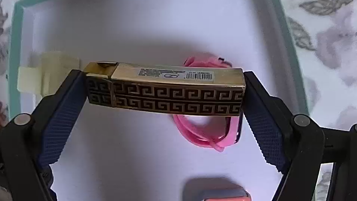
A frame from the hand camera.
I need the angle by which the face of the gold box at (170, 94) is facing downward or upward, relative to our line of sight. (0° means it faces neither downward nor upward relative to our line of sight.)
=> Downward by 38°.
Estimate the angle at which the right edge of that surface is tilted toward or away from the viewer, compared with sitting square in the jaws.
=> Toward the viewer by 9°.
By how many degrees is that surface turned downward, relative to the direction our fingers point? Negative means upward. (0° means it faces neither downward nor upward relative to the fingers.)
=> 3
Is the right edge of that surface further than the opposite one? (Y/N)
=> N
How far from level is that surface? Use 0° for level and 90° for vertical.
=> 39°.
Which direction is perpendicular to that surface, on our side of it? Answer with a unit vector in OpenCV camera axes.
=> (-0.09, 0.64, -0.77)
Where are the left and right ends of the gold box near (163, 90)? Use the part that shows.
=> (82, 77) and (244, 96)
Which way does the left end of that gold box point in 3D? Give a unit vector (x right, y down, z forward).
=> (-0.99, -0.11, 0.05)
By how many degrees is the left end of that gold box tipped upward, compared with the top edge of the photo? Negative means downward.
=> 6
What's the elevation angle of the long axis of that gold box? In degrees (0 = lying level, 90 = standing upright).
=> 7°.
